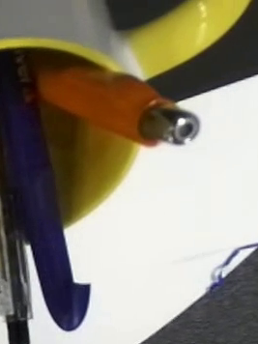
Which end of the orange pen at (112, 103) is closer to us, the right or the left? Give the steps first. Ends: left (33, 70); right (194, 138)
Axis, right to left (right, down, forward): [-0.52, -0.33, 0.79]
Result: The right end.
